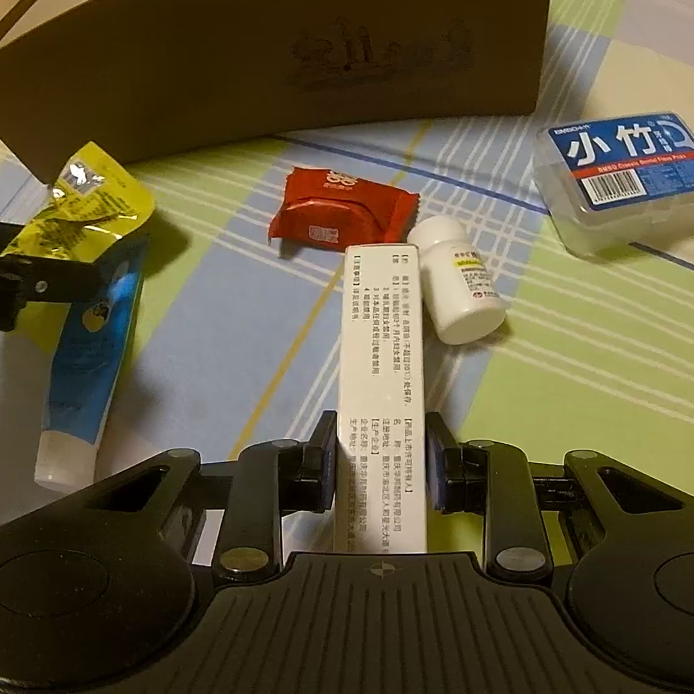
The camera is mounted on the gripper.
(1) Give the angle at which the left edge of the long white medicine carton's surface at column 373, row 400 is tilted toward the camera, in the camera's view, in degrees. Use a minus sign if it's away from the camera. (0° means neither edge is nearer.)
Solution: -4
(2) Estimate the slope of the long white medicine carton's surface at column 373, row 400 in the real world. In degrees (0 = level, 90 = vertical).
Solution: 5 deg
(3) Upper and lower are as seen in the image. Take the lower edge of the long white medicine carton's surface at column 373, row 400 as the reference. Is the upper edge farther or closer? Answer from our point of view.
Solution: farther
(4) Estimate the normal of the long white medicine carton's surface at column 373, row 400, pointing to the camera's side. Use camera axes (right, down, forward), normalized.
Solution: [-0.12, -0.36, -0.92]
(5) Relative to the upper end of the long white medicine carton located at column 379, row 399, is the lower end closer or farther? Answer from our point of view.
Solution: closer
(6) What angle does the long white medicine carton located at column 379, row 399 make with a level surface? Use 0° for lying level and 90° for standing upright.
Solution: 1 deg
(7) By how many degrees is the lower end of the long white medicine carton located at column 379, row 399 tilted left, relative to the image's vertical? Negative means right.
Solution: 1
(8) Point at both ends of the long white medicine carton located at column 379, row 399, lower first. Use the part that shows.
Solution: column 377, row 553 and column 381, row 243
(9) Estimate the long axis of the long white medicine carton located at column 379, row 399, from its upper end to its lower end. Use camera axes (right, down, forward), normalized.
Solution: [-0.04, 0.93, -0.37]
